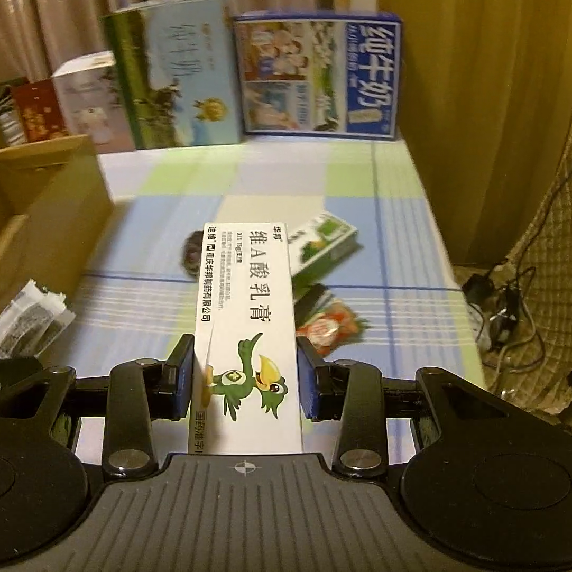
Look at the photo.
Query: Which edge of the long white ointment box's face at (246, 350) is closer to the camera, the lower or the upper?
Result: the lower edge
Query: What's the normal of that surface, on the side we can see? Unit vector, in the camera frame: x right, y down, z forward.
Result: [0.04, -0.58, -0.82]
